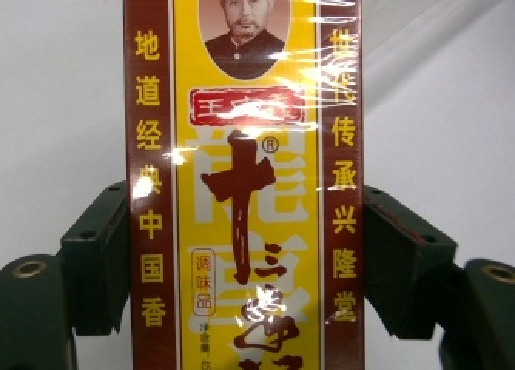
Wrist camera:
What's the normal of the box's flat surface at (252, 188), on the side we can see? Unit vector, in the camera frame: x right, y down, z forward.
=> x=0.14, y=-0.01, z=-0.99
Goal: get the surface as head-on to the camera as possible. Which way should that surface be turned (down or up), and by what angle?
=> 0 degrees
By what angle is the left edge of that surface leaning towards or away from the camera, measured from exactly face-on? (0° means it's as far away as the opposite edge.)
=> Towards by 7 degrees
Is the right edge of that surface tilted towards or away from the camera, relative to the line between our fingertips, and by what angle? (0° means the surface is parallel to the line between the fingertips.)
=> Towards by 1 degree
